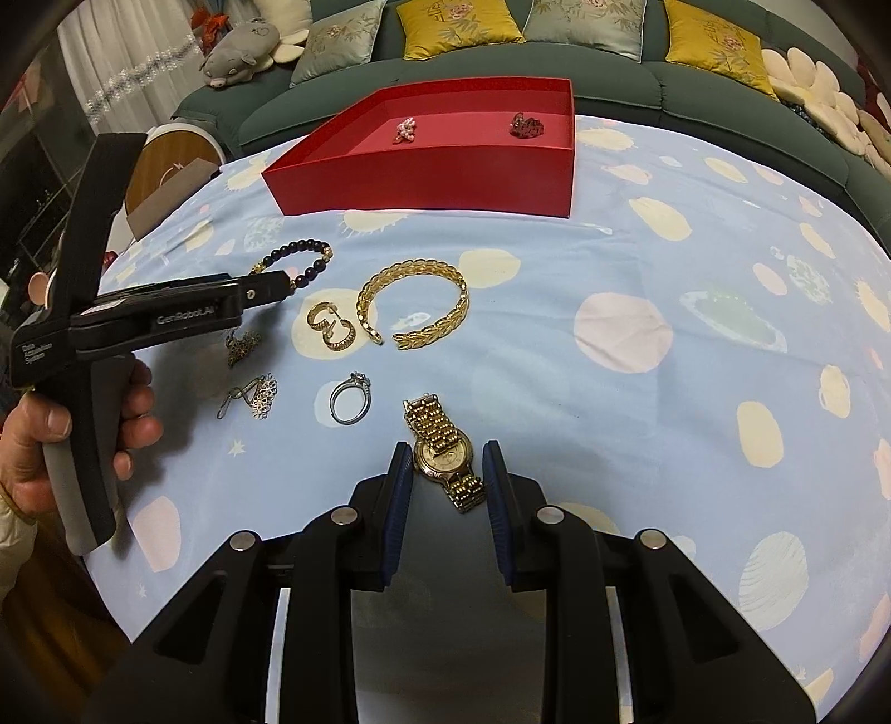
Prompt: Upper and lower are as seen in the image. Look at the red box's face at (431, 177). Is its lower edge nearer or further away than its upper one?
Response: further away

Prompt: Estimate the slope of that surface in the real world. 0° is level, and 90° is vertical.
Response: 89°

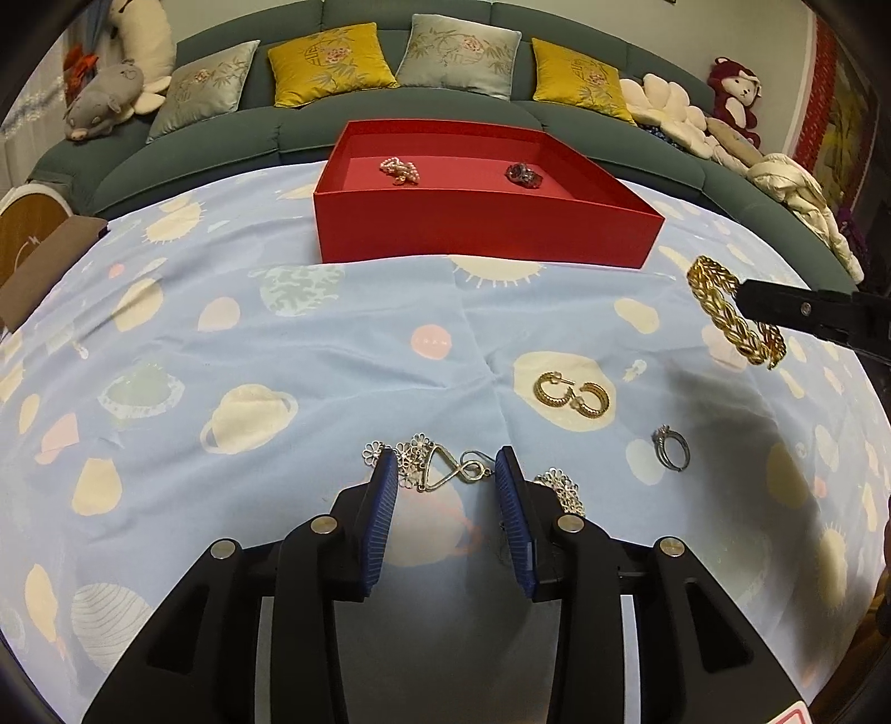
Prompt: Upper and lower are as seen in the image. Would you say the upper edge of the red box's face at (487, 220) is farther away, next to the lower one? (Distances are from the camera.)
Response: nope

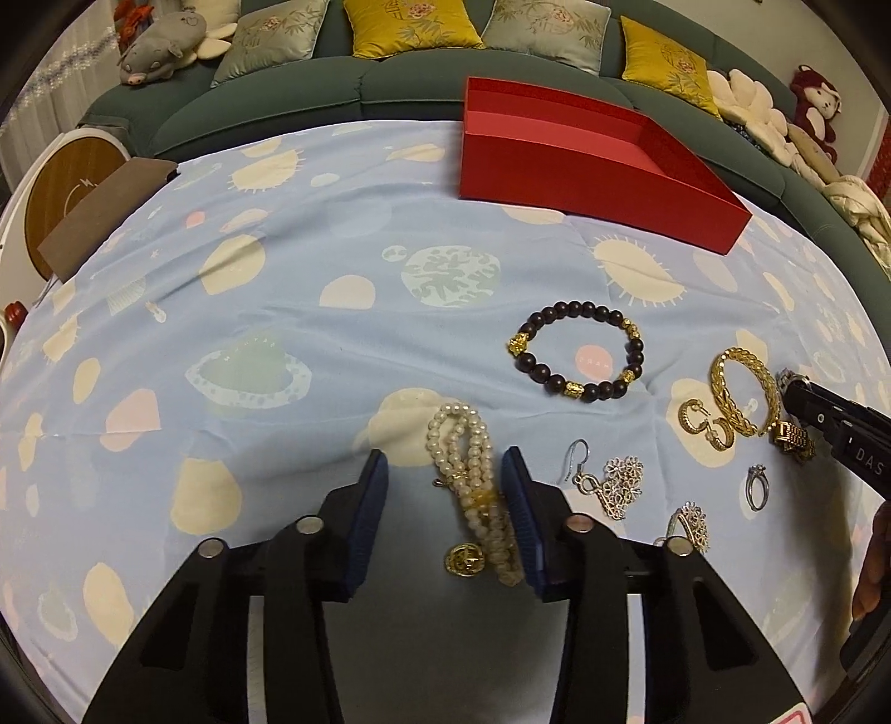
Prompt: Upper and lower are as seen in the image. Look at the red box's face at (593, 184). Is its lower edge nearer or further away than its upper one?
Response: further away

